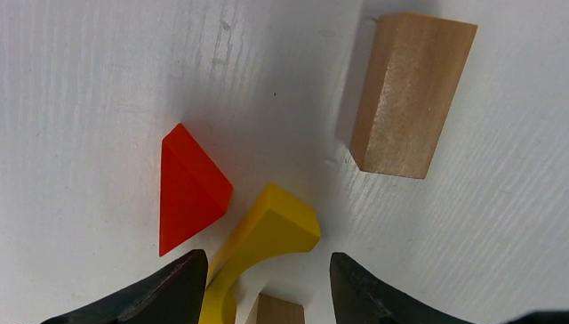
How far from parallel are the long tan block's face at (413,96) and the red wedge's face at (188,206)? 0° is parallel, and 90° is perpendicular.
6°.
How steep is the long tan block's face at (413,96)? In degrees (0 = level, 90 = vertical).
1°.
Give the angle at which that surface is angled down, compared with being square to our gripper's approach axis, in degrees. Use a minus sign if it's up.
-22
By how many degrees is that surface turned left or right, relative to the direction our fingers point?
0°.
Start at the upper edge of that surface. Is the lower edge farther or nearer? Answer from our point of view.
Farther.
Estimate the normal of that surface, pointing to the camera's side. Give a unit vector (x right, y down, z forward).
x=0.00, y=0.32, z=-0.95
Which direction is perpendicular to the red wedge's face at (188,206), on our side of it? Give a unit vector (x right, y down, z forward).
x=0.07, y=0.26, z=-0.96
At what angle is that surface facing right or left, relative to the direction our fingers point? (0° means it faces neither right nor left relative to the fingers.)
4° right.
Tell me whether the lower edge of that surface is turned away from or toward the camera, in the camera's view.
Away.
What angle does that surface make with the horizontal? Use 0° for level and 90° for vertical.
4°.
